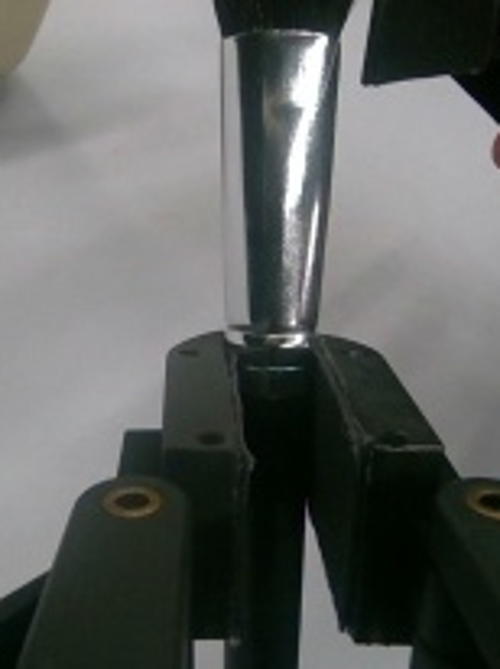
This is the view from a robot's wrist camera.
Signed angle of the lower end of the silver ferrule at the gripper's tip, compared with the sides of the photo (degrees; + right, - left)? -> -1
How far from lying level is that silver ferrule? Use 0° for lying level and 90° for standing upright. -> 42 degrees
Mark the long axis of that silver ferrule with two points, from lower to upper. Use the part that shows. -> (275,346) and (281,30)
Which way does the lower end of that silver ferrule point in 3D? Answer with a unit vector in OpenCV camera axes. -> (0.00, 0.97, 0.24)
